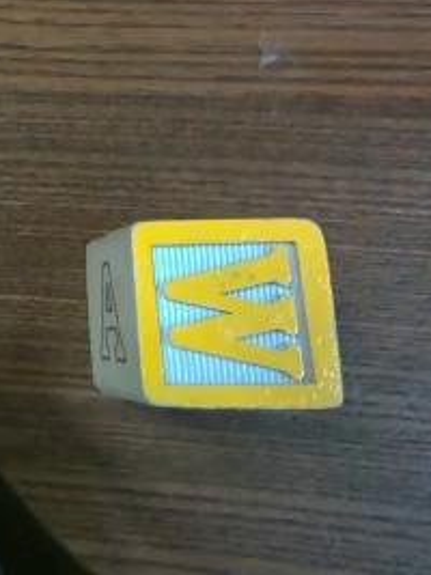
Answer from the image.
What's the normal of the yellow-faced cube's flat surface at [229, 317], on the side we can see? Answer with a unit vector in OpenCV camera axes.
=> x=0.38, y=-0.07, z=-0.92
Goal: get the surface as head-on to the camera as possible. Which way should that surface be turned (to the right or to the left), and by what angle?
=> Turn it 23 deg left
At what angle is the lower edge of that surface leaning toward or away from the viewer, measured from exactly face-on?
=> 2 deg toward
